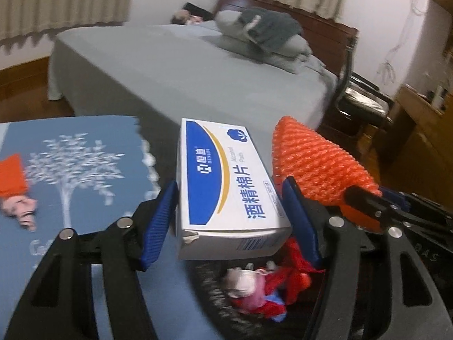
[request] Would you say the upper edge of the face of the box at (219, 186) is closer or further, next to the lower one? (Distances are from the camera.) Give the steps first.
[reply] Normal (right, down, forward): [0.23, -0.64, -0.74]
Result: Further
